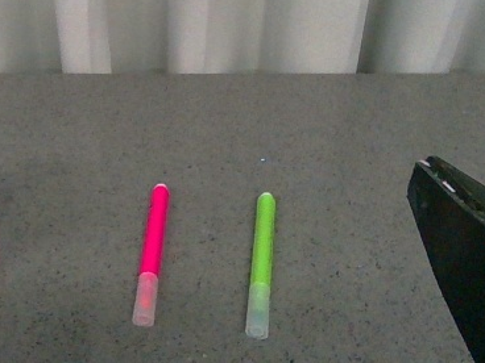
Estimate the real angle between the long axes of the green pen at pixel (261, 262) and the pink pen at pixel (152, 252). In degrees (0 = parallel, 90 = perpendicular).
7 degrees
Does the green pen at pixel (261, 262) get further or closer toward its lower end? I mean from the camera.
closer
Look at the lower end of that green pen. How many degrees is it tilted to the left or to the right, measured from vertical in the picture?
left by 4 degrees
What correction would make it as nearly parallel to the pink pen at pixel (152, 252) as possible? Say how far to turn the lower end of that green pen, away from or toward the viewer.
turn it away from the viewer by 2 degrees
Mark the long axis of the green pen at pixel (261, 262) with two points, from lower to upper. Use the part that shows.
(256, 338) and (266, 192)
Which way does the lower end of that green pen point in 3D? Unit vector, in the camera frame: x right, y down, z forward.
x=-0.10, y=0.68, z=-0.72
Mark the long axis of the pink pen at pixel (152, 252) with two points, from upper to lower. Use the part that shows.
(162, 184) and (141, 326)
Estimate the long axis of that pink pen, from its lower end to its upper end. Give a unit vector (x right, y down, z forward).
x=-0.01, y=-0.71, z=0.71
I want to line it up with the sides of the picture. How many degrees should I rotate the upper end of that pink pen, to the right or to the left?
turn it left by 8 degrees
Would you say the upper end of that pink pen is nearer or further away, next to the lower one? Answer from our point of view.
further away
